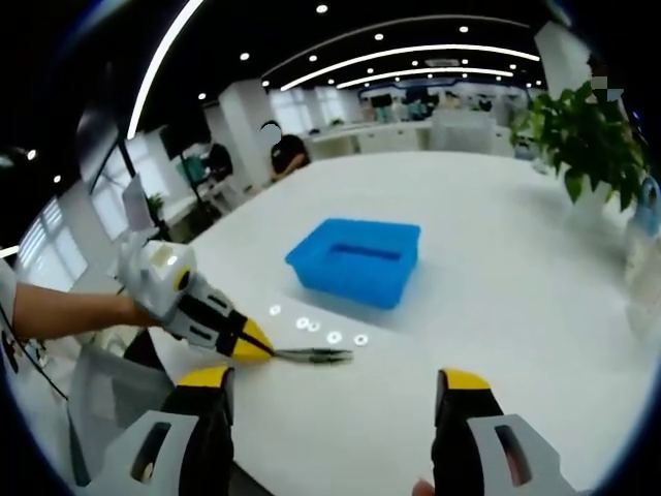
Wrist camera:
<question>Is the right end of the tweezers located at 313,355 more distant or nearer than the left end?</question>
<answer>nearer</answer>
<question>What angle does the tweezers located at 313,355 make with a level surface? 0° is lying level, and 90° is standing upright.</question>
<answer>2°</answer>
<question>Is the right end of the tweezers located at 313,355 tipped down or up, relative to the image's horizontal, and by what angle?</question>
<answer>down by 1°</answer>
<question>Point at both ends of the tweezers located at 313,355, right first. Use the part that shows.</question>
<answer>352,355 and 274,353</answer>
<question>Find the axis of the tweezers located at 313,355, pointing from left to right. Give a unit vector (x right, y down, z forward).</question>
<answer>(0.97, -0.12, -0.23)</answer>
